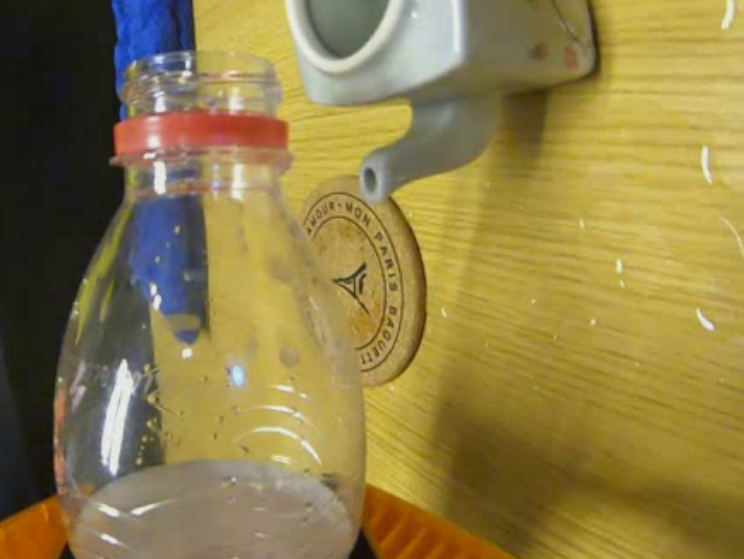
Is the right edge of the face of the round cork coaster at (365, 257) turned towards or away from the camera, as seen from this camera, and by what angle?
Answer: 53 degrees towards.
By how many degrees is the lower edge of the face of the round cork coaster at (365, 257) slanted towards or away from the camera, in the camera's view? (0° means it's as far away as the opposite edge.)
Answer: 6 degrees away.
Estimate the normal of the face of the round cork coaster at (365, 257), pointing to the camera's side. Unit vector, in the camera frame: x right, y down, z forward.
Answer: (-0.80, 0.08, -0.60)
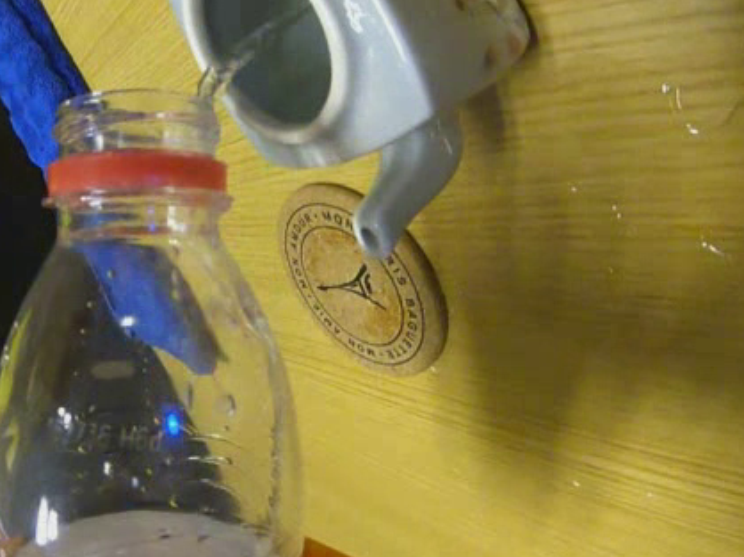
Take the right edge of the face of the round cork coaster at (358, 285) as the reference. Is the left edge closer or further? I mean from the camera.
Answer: Further.
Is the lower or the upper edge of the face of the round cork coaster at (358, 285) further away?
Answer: Lower.
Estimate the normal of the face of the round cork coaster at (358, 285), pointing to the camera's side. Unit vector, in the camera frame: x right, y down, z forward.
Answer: (-0.68, 0.45, -0.58)
